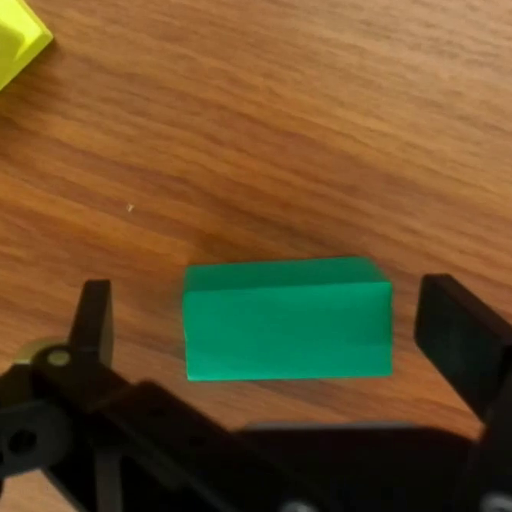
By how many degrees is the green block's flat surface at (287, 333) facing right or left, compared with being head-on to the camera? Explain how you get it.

Normal (right, down, forward): (0.01, 0.23, -0.97)
Result: right by 3 deg

